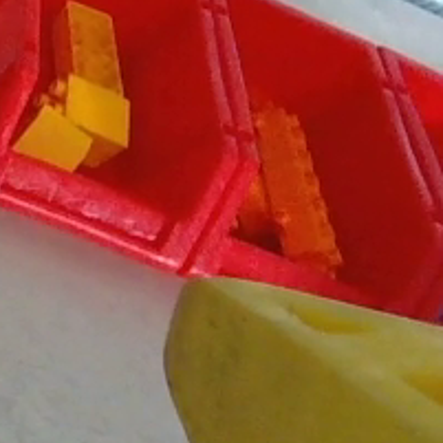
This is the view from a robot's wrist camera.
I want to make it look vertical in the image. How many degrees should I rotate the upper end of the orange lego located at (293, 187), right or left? turn it right by 14 degrees
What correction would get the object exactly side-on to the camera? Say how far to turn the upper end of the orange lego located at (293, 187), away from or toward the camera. turn it toward the camera by 34 degrees
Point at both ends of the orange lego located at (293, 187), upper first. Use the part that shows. (272, 103) and (316, 275)
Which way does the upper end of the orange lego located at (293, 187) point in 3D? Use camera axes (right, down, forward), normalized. [-0.09, -0.84, 0.53]
